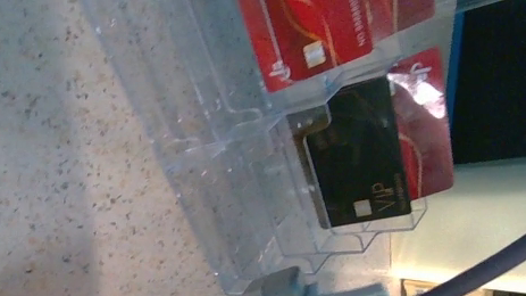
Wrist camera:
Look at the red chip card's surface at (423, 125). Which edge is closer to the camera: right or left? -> Left.
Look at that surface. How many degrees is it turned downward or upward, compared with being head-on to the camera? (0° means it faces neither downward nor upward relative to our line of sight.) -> 19° down.
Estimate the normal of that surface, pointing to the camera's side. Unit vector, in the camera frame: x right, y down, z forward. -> (0.10, 0.33, -0.94)
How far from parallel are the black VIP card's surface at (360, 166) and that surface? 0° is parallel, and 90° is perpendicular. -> 11°.
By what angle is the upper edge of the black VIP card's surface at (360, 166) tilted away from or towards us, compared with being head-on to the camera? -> 26° towards.
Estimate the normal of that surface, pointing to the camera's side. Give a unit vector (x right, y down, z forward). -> (-0.07, 0.39, -0.92)
